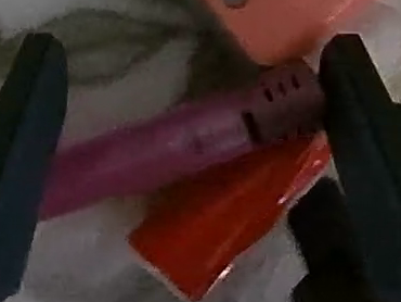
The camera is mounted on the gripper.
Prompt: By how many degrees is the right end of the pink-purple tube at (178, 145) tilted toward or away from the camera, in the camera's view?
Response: toward by 4°

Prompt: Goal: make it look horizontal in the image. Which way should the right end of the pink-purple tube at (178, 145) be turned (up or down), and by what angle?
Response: turn it down by 20°

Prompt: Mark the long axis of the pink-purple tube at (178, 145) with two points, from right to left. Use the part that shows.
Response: (321, 88) and (32, 193)

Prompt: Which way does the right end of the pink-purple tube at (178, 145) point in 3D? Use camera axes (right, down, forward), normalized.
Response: x=0.93, y=-0.35, z=-0.04

